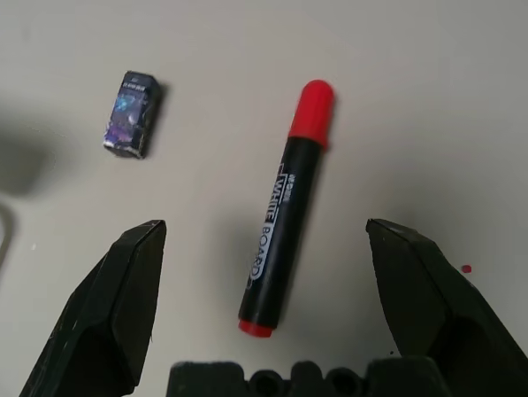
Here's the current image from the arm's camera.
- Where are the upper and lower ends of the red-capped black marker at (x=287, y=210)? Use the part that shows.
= (x=320, y=80) and (x=253, y=335)
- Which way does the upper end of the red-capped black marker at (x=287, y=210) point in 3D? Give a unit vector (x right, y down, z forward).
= [0.26, -0.95, 0.16]
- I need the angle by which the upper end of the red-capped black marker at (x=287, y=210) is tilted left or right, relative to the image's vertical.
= Right by 15 deg
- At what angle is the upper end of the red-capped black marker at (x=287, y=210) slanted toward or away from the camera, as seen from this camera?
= Away from the camera by 10 deg
